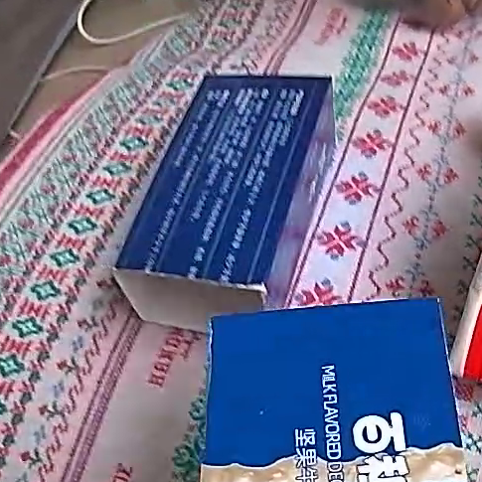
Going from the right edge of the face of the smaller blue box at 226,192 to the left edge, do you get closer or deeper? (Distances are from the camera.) Deeper
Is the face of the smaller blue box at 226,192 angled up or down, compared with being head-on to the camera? Up
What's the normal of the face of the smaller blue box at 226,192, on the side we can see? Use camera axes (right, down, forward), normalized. x=-0.23, y=-0.63, z=-0.74
